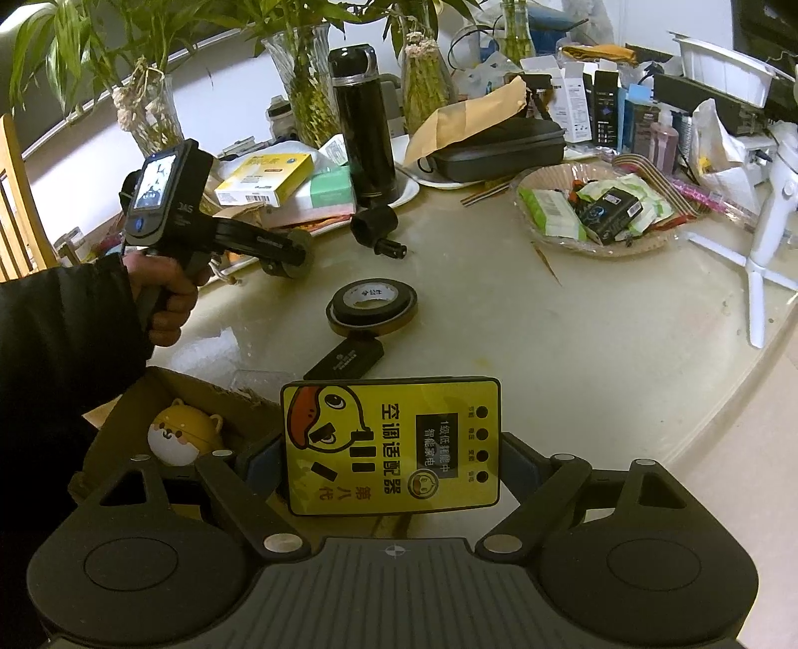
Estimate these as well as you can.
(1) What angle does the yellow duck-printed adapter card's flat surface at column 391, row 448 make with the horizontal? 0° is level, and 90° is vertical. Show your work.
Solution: Normal (right, down, forward): (0.10, -0.27, -0.96)
Up: (-0.16, -0.69, -0.71)
Result: 32 degrees
